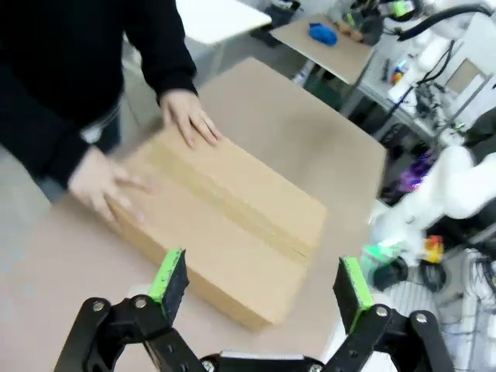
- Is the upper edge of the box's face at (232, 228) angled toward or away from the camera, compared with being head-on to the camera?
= away
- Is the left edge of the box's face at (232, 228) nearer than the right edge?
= yes
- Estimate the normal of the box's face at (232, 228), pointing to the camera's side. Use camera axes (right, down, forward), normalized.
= [0.30, -0.54, -0.79]
